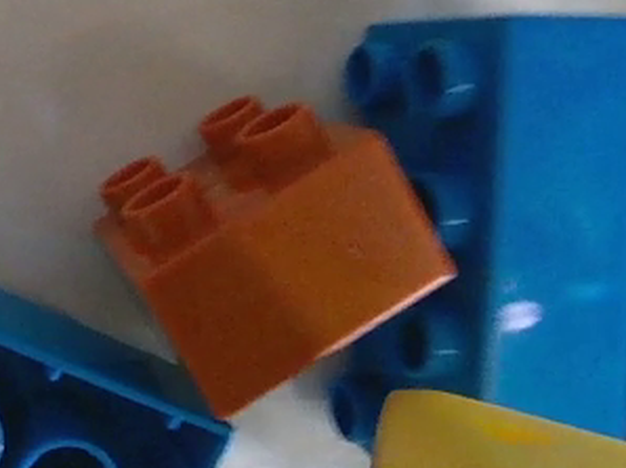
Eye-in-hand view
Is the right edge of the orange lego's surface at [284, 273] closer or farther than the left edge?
Farther.

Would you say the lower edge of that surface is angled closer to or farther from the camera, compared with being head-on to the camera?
Farther.

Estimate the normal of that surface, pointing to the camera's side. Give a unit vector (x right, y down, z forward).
x=0.37, y=0.16, z=-0.91

